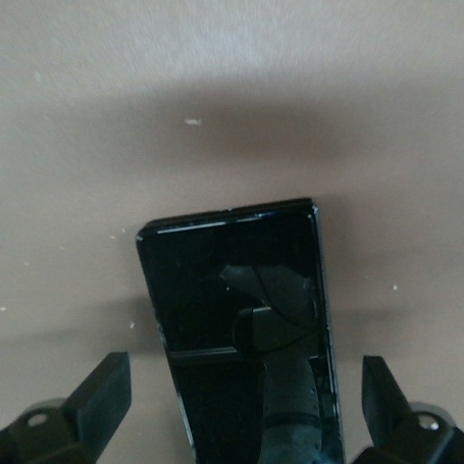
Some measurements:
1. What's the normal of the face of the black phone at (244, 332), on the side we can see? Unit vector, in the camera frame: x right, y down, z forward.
(-0.09, 0.31, -0.95)
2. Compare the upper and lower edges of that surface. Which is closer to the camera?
the upper edge
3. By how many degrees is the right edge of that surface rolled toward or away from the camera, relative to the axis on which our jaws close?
0 degrees
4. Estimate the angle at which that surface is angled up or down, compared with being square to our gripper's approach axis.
10 degrees down
